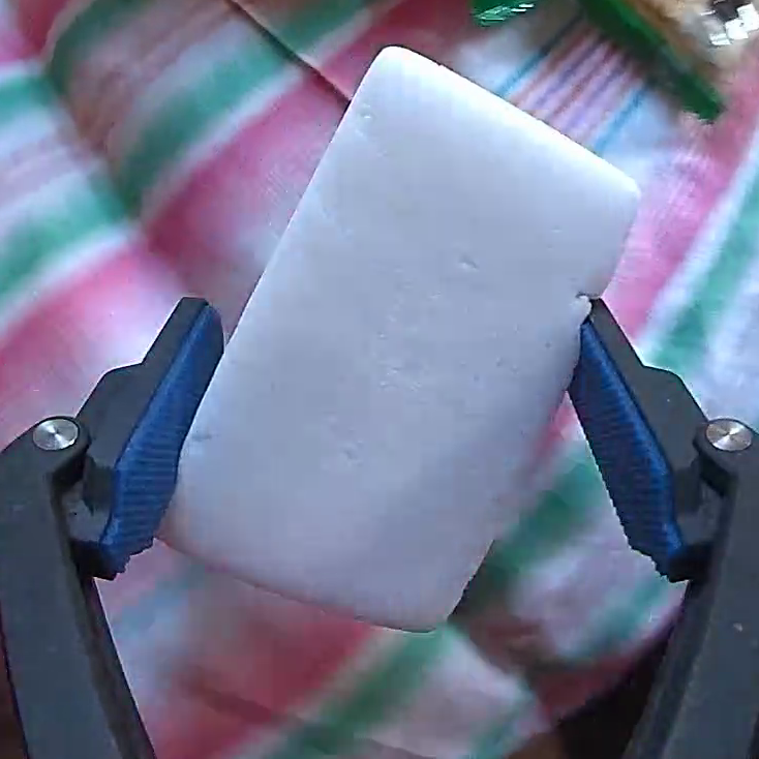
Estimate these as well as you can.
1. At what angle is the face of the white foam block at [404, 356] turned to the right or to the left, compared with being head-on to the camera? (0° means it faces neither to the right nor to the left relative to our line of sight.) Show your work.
Normal (right, down, forward): (0.10, 0.08, -0.99)
Result: To the right by 8 deg.
